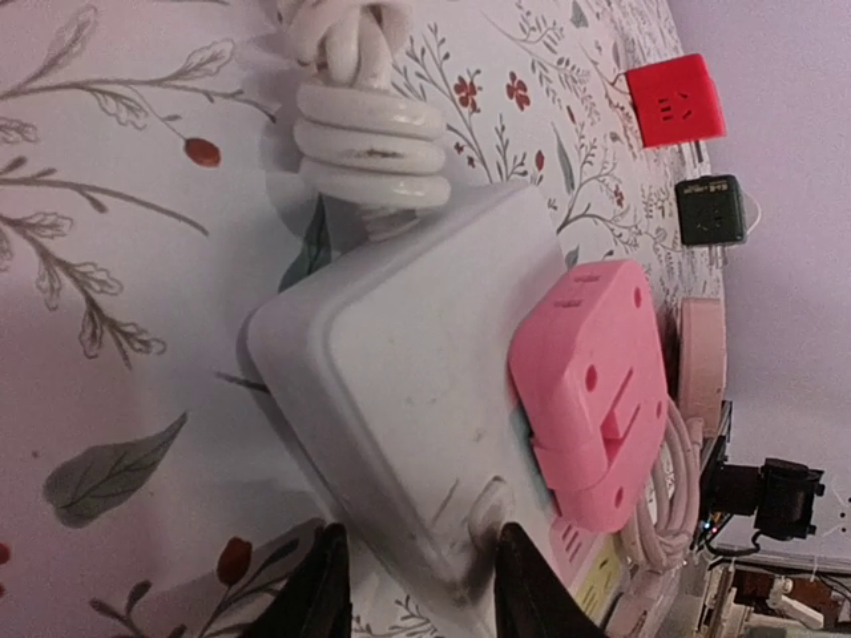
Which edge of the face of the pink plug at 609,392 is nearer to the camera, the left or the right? left
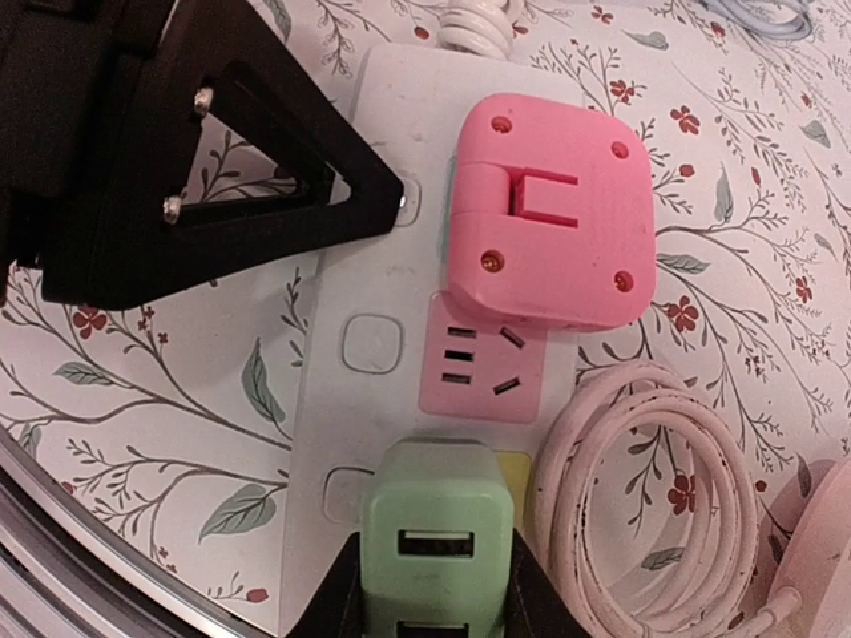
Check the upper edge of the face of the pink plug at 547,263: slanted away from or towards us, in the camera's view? away
